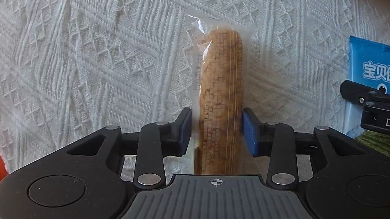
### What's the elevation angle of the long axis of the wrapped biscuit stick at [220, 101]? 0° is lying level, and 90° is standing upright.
1°

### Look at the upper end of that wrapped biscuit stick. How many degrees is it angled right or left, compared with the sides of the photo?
Right by 2°

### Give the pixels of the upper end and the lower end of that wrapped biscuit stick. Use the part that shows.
[222, 26] and [218, 175]

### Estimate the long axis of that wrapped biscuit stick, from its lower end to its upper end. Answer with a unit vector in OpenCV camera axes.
[0.04, -1.00, -0.03]

